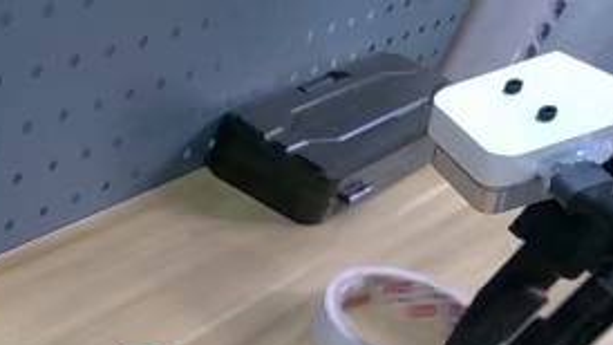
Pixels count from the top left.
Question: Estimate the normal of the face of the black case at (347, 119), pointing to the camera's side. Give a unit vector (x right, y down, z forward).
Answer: x=0.38, y=-0.83, z=-0.41

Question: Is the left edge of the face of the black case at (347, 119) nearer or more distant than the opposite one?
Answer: nearer

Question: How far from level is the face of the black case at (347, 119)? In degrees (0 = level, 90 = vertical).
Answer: 4 degrees

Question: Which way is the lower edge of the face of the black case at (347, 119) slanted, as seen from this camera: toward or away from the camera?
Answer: toward

